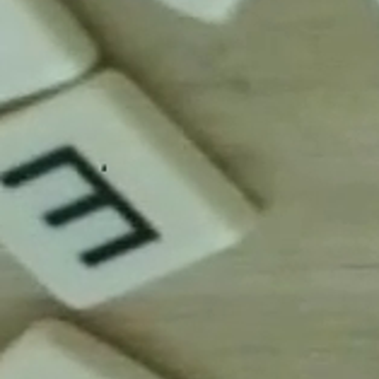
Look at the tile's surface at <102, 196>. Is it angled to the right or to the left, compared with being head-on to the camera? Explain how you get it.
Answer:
Normal (right, down, forward): [-0.44, 0.52, -0.73]
Result: Left.
